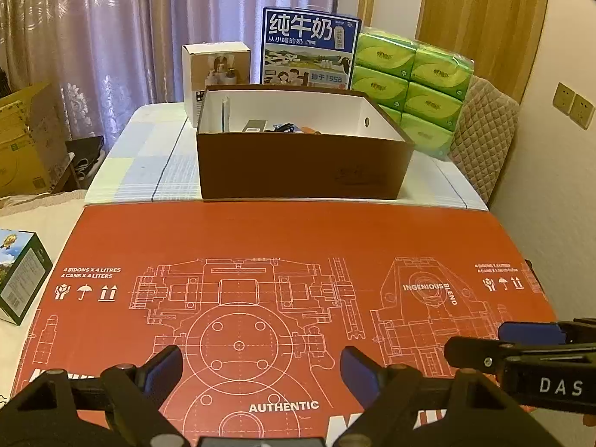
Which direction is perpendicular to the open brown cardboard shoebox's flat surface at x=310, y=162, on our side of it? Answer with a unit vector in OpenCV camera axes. [0.16, 0.69, -0.71]
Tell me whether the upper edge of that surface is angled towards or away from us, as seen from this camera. towards us
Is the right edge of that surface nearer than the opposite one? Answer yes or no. no
